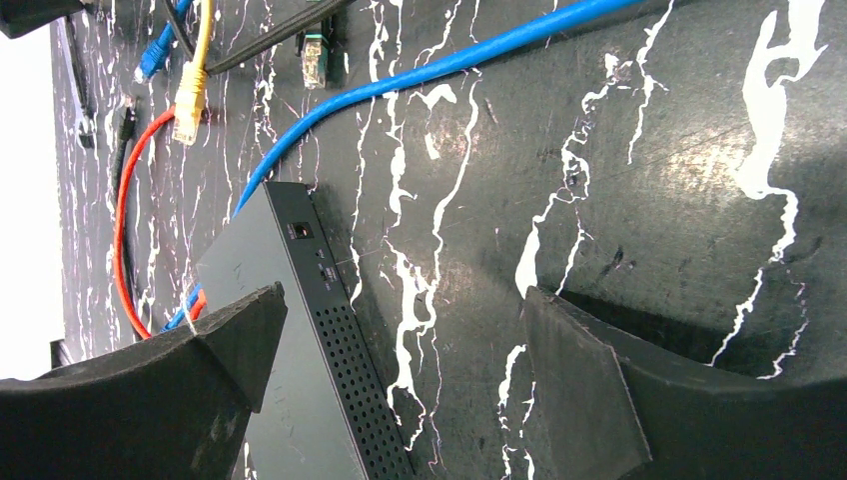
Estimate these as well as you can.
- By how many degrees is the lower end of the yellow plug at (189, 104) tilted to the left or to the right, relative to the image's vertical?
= Left by 7°
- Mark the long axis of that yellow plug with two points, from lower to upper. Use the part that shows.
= (183, 144) and (194, 63)
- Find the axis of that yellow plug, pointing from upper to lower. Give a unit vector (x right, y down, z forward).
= (-0.25, 0.94, 0.22)
